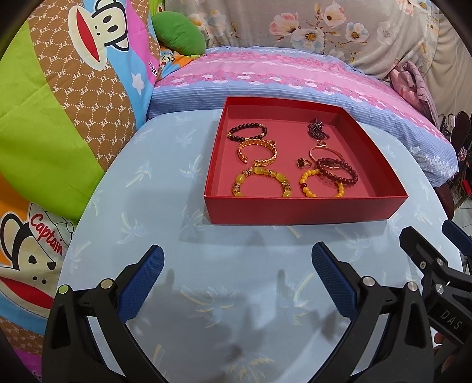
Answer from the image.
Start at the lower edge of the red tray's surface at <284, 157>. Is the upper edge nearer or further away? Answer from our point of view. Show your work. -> Normal (right, down, forward): (-0.02, -0.64, -0.77)
Result: Further away
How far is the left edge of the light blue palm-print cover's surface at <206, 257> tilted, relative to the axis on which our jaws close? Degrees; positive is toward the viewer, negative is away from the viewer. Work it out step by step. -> Normal (right, down, forward): (-0.02, -0.63, -0.77)
Line between the fingertips: (1.00, 0.01, 0.01)
Result: -2
